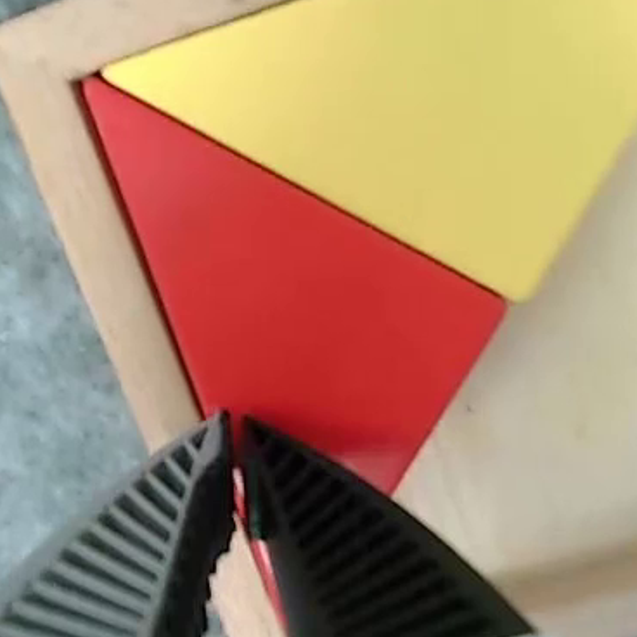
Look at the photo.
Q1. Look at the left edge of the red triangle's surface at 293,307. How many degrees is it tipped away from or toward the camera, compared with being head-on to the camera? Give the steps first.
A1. Normal (right, down, forward): x=-0.01, y=0.26, z=-0.97
Result: Away from the camera by 3 degrees.

